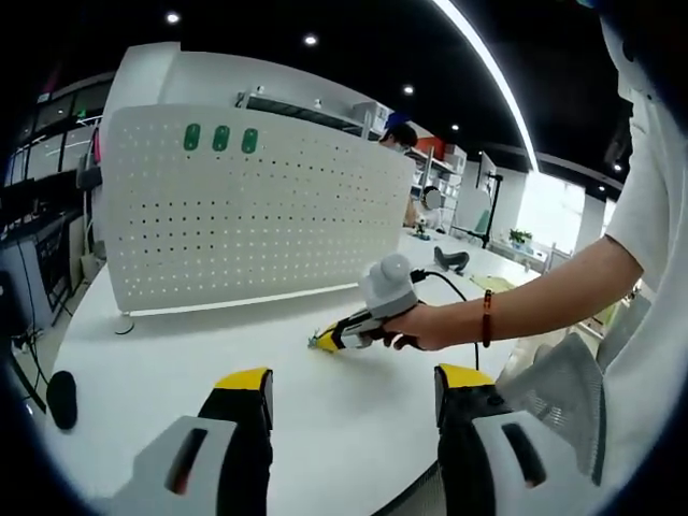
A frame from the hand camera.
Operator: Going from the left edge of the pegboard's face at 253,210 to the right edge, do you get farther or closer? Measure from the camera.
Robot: farther
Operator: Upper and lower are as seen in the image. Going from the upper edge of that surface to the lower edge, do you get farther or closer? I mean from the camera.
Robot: farther
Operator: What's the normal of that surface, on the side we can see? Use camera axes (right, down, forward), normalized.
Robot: (0.58, 0.36, -0.73)
